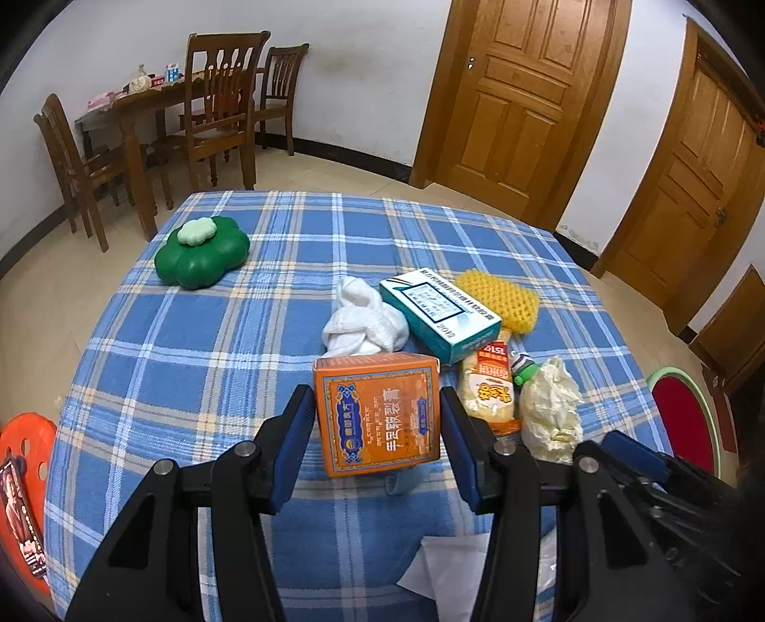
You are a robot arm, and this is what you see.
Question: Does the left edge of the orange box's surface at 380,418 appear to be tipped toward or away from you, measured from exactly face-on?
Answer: Toward

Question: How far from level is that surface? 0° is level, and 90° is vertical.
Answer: 36°

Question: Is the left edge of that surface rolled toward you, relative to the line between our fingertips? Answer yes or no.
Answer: Yes

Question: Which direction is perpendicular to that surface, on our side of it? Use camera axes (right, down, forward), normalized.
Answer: x=0.19, y=-0.12, z=-0.97

